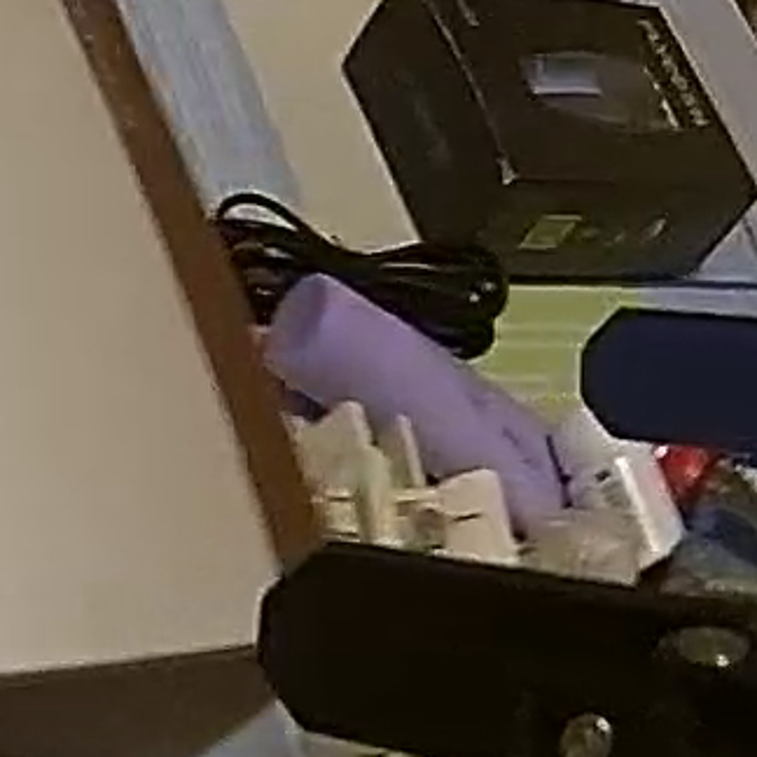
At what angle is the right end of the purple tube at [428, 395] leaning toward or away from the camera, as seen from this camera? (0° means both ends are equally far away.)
32 degrees away
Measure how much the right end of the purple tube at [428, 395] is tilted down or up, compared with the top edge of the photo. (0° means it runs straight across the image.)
31 degrees down
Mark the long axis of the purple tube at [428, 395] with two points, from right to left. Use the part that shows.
[575, 486] and [278, 307]
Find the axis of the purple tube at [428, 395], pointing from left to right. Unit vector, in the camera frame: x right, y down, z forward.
(0.76, 0.42, 0.50)
